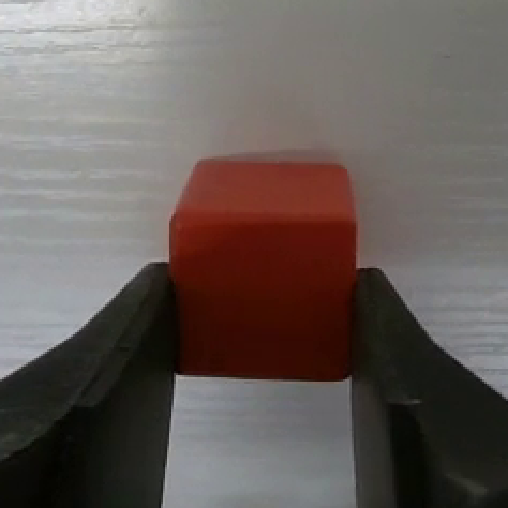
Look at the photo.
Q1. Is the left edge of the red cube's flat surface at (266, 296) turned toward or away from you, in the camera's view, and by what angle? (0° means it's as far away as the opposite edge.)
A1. away from me by 3 deg

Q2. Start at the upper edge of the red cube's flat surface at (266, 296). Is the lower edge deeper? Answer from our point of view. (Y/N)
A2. Y

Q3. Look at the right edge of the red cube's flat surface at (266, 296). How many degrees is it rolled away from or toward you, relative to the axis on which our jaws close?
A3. 0 deg

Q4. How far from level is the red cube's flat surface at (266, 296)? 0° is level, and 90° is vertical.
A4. 4 deg

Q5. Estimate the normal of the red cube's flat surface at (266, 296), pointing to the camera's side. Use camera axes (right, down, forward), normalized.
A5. (-0.06, 0.32, -0.95)

